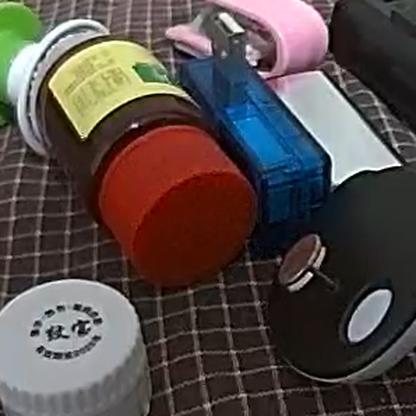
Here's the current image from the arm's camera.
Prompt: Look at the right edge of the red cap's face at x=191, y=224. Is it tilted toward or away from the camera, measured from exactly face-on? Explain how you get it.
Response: Normal (right, down, forward): x=0.44, y=0.50, z=-0.75
Result: Away.

